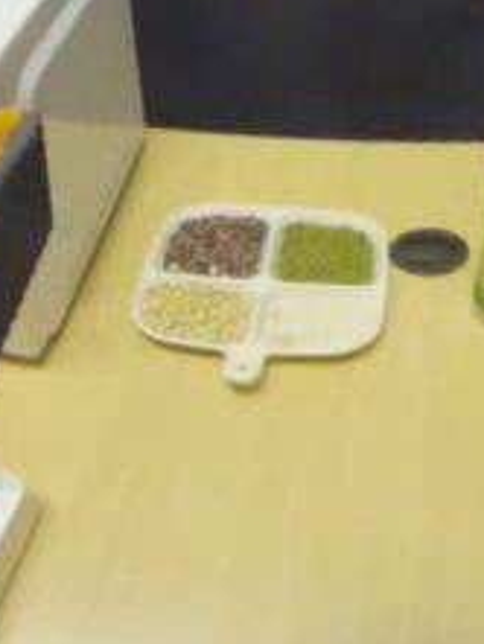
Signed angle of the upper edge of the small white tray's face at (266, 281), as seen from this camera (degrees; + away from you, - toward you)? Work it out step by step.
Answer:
Normal (right, down, forward): (-0.03, -0.61, -0.79)
Result: 41
